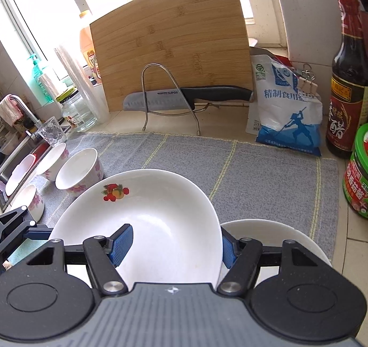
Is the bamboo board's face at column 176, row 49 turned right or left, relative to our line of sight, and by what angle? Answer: left by 28 degrees
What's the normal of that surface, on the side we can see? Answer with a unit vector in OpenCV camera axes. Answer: x=-0.45, y=0.50, z=-0.74
